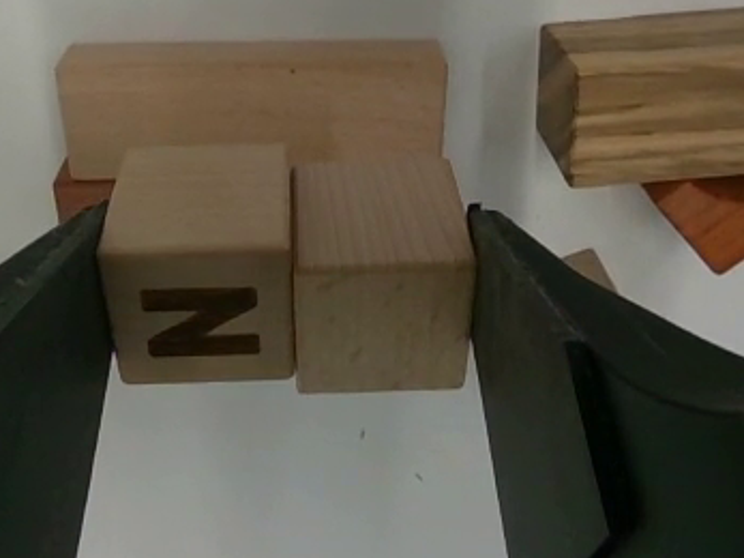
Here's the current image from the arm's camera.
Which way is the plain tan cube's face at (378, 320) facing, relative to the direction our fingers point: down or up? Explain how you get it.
Normal (right, down, forward): x=0.10, y=0.67, z=-0.74
Fingers: x=-0.04, y=-0.87, z=0.50
Result: up

